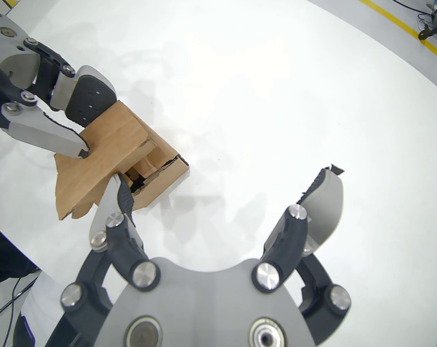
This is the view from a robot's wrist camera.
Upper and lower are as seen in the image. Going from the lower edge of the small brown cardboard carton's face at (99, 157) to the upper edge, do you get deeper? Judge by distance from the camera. Yes.
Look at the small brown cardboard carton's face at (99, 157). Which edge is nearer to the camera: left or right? Right.
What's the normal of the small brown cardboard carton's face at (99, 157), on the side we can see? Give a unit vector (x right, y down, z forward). x=-0.24, y=-0.35, z=-0.91
